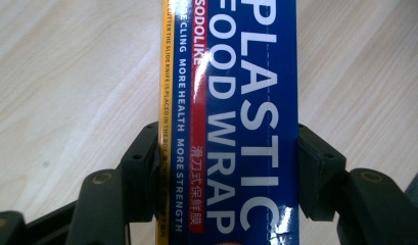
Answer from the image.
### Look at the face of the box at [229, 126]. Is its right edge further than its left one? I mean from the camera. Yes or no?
Yes

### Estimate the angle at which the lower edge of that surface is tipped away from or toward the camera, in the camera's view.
Toward by 4 degrees

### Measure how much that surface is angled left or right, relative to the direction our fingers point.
Right by 4 degrees

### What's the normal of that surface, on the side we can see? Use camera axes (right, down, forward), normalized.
[0.09, -0.09, -0.99]

